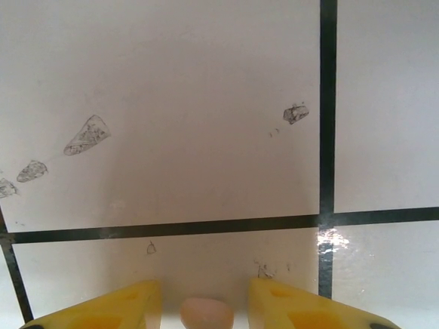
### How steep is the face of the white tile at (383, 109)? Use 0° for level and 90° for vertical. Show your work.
Normal (right, down, forward): (-0.02, 0.21, -0.98)
Up: (-0.02, 0.21, -0.98)
Result: 0 degrees.

